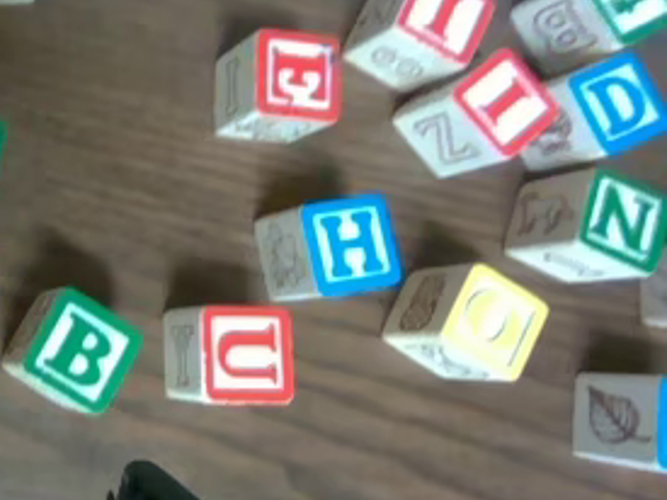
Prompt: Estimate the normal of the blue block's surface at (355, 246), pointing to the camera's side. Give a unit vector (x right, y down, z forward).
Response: (0.56, -0.12, -0.82)

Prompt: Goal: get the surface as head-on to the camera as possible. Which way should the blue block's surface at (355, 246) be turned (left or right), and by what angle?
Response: turn it left by 35 degrees

